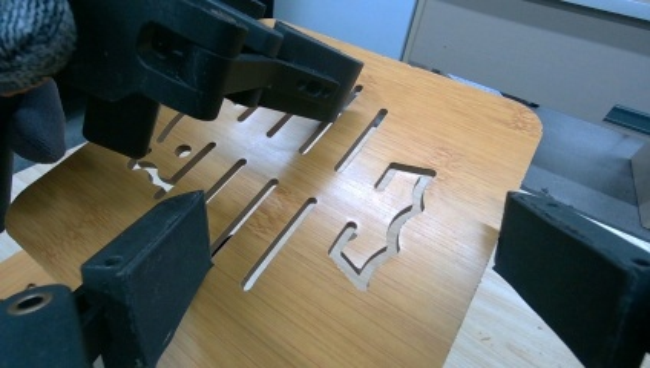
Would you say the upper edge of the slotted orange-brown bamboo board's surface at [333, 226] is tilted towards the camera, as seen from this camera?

No

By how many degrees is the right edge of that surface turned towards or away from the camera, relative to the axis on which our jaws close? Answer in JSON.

{"direction": "towards", "degrees": 6}

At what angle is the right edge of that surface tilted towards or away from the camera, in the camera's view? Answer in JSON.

{"direction": "towards", "degrees": 4}

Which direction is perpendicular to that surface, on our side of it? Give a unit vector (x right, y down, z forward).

[-0.09, -0.51, -0.85]

